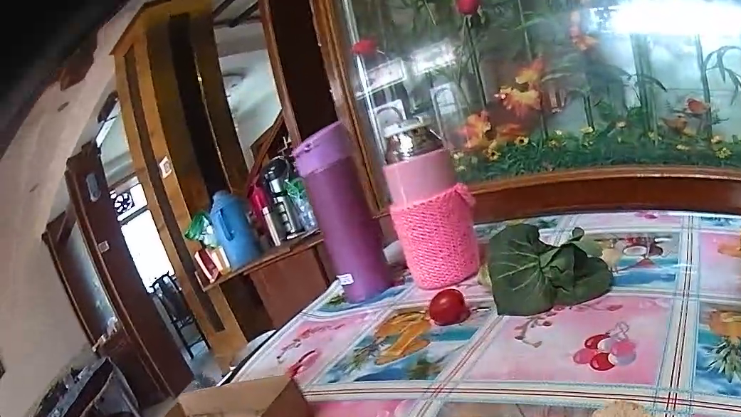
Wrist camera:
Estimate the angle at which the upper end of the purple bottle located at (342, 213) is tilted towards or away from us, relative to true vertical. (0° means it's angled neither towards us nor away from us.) 0 deg.
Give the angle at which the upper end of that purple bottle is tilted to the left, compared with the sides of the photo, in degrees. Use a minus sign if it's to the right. 18
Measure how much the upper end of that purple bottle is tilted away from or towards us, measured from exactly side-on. Towards by 4 deg.
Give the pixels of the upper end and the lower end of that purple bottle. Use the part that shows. (317, 129) and (372, 296)
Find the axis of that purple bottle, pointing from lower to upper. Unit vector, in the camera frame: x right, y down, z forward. (-0.33, -0.94, -0.09)
